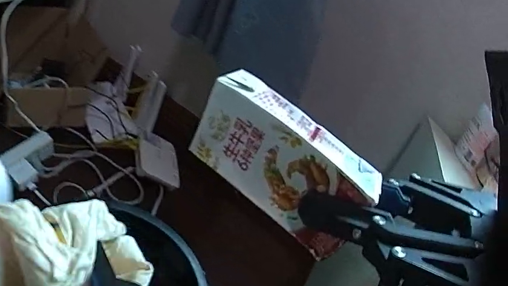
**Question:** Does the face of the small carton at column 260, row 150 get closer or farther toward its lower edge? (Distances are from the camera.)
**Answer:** Farther.

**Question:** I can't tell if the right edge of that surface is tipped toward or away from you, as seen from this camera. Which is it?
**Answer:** Toward me.

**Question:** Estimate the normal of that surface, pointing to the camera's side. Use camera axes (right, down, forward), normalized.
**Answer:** x=-0.36, y=0.29, z=-0.89

